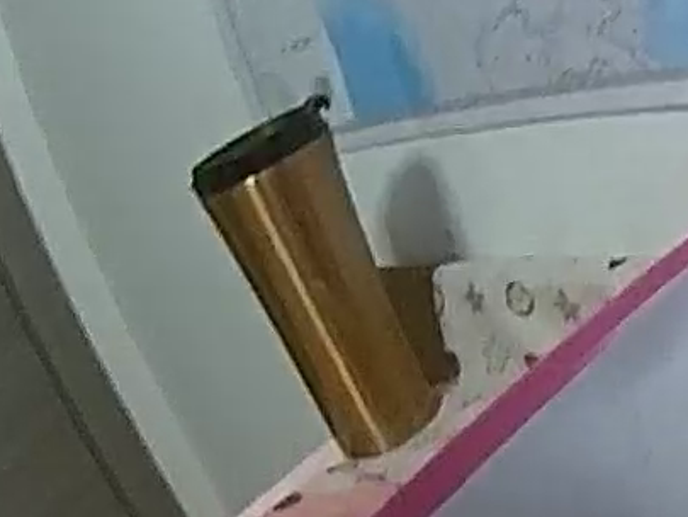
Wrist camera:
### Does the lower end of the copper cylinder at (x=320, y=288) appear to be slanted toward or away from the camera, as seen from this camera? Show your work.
Ends: lower (x=401, y=443); upper (x=248, y=130)
Axis, upper to lower (right, down, forward): (0.43, 0.85, 0.29)
Result: away

